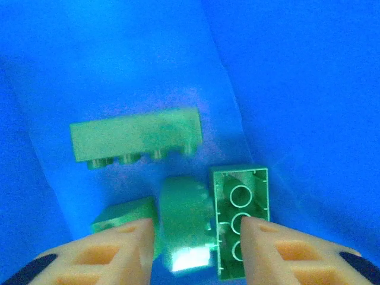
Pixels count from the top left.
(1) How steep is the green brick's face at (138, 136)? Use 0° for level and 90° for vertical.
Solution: 2 degrees
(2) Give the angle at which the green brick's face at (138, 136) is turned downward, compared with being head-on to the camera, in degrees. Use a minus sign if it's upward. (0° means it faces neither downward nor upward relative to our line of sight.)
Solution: 1
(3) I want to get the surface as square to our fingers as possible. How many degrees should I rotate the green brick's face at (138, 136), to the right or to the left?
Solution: turn it 5 degrees left
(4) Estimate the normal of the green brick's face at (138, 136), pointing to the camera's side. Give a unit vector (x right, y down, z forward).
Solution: x=0.05, y=0.05, z=-1.00
